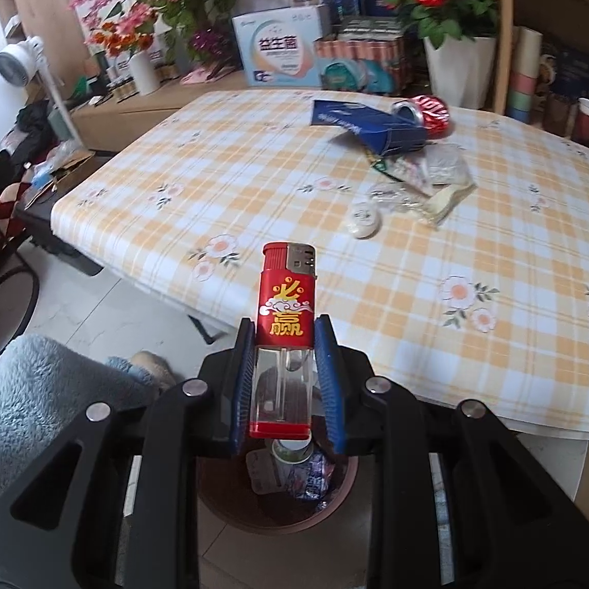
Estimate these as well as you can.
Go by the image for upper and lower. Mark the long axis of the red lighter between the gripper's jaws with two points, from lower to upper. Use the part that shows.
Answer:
[276, 439] and [292, 242]
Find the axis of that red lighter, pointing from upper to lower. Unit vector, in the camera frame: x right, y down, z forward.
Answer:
[-0.06, 0.93, -0.36]
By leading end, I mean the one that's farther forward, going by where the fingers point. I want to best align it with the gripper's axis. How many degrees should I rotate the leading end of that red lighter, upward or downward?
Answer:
Turn it 46° down.
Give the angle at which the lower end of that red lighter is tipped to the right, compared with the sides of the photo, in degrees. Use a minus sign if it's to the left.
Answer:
-5
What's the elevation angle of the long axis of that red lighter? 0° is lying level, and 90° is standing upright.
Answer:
13°.
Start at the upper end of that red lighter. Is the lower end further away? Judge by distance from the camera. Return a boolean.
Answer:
False
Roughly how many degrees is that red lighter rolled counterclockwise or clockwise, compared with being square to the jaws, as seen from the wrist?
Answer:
6° CW.
